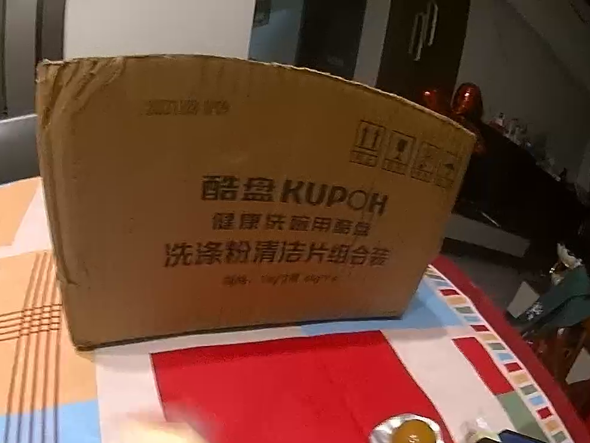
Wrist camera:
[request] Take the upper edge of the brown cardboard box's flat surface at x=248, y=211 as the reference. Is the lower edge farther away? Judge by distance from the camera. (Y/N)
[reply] Y
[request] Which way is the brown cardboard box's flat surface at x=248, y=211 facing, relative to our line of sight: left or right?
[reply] right
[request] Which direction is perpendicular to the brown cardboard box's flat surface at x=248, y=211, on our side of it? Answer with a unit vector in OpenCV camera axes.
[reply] [0.42, 0.42, -0.80]
